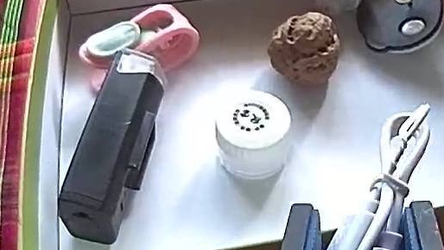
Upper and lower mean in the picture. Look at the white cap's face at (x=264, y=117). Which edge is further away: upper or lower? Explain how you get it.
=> Normal (right, down, forward): (-0.02, -0.60, -0.80)
Result: The upper edge
